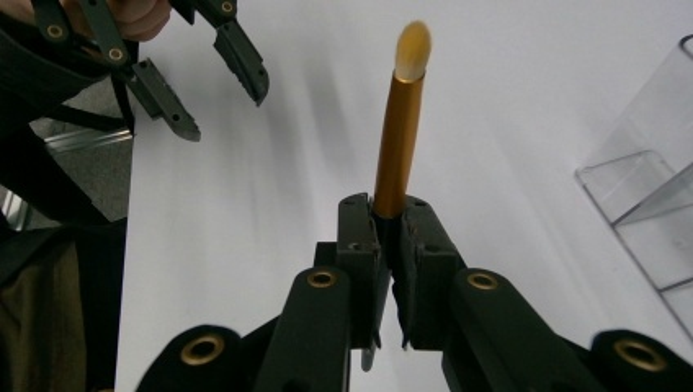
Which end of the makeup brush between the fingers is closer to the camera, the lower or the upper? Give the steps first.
Ends: upper x=416, y=21; lower x=387, y=218
Axis, lower to upper (right, down, forward): (0.08, -0.88, -0.47)
Result: upper
